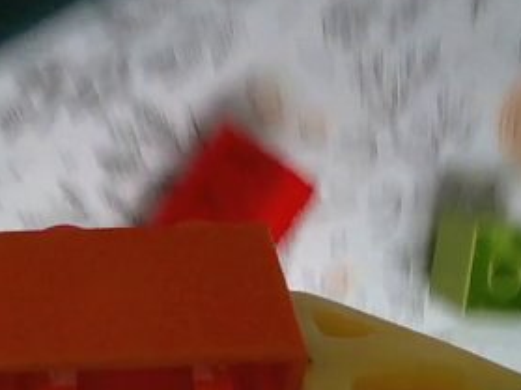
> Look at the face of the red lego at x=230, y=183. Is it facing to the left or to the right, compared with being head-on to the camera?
left
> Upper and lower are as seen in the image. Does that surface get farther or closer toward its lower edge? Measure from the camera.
closer
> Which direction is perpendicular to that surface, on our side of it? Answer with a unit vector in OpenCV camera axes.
[-0.49, -0.33, -0.81]
